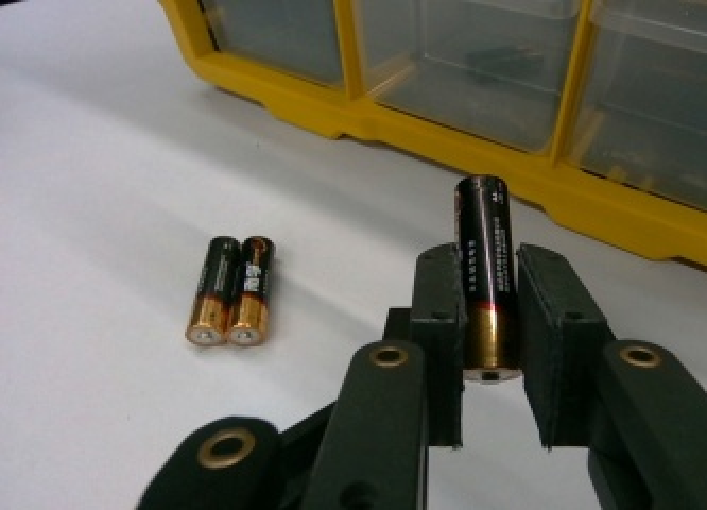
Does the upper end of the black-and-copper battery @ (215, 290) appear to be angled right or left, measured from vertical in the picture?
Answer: Right.
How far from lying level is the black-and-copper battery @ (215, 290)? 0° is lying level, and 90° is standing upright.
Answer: 1 degree.
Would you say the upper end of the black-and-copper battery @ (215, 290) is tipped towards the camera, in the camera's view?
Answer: No.
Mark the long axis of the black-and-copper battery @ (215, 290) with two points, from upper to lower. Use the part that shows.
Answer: (227, 236) and (203, 345)
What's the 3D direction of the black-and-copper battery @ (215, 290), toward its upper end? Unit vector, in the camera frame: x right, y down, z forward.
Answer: x=-0.03, y=-0.73, z=0.68
